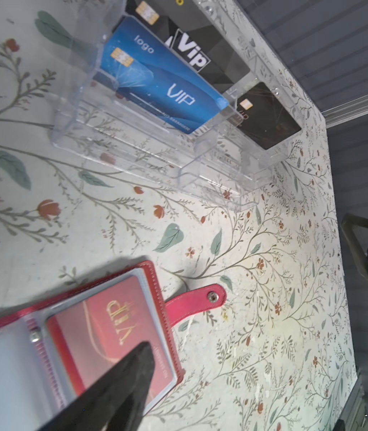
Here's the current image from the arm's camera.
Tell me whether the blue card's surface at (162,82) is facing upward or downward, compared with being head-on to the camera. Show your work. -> Normal (right, down, forward): x=0.05, y=0.92, z=-0.39
Result: downward
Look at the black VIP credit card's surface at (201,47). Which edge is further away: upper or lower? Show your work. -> Normal (right, down, forward): x=0.07, y=0.90, z=-0.42
Result: the lower edge
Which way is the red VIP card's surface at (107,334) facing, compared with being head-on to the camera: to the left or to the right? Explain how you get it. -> Normal (right, down, forward): x=0.60, y=-0.15, z=-0.78
Result: to the right
